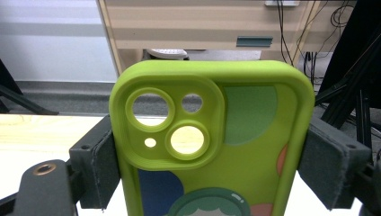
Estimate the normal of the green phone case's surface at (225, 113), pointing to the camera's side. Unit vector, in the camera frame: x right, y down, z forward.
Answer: [0.05, 0.36, -0.93]
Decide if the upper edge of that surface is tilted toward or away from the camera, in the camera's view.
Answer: toward the camera
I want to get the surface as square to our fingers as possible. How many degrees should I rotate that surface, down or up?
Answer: turn it 3 degrees up
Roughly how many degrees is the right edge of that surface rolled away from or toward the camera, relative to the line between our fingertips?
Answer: 3 degrees away from the camera
